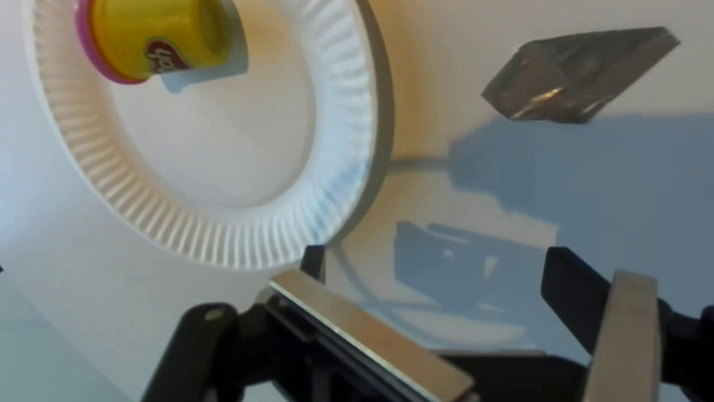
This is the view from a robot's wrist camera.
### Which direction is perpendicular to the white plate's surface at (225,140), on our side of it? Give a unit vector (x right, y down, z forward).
(-0.31, 0.41, -0.86)

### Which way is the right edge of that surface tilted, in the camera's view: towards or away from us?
Towards.

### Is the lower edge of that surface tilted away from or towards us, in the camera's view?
Away.

